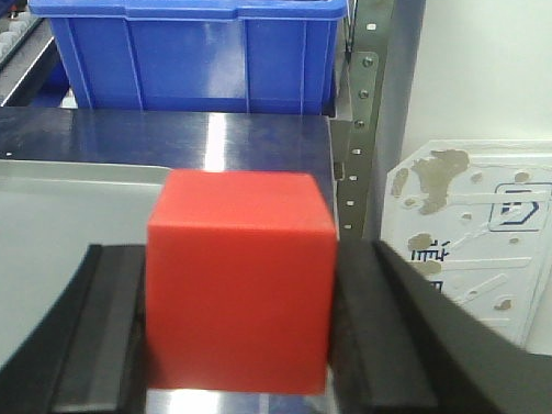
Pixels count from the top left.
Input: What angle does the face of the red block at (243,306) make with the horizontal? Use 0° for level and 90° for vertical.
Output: 83°.
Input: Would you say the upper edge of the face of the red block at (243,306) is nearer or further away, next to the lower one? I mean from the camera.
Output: Nearer.
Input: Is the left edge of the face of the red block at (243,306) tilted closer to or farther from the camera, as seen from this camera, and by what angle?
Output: Closer by 6°.
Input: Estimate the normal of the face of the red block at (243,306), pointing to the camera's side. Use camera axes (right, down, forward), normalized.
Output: (0.14, 0.51, -0.85)
